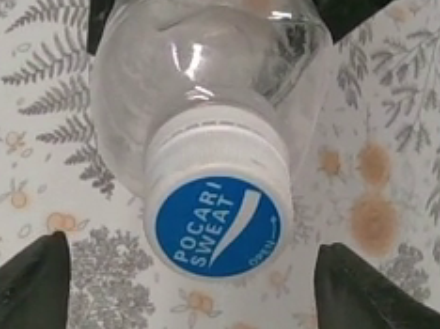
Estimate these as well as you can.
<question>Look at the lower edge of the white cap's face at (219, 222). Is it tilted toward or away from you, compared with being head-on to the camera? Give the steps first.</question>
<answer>Normal (right, down, forward): [0.05, 0.53, -0.85]
Result: away</answer>
